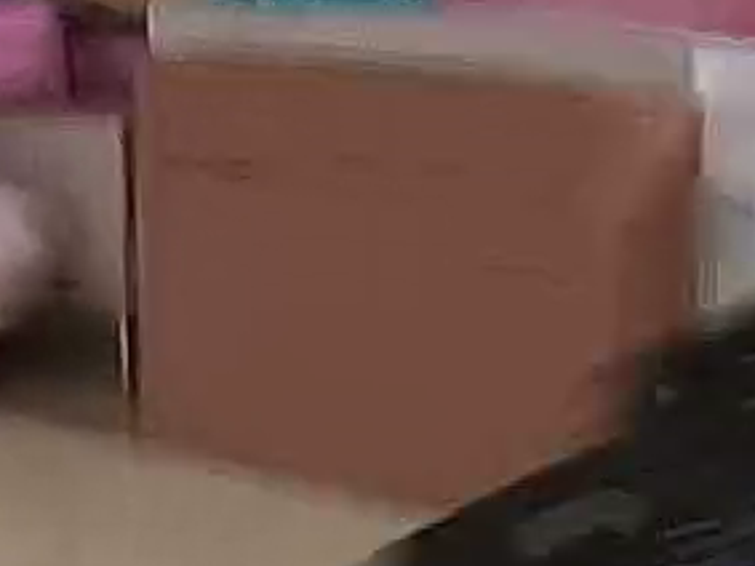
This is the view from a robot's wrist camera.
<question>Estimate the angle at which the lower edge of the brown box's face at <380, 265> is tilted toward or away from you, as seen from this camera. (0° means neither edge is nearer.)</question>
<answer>away by 4 deg</answer>
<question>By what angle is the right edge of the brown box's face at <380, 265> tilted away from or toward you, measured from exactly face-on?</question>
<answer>toward by 37 deg</answer>
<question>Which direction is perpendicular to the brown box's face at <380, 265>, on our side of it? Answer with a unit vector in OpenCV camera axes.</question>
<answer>x=-0.60, y=0.06, z=-0.79</answer>
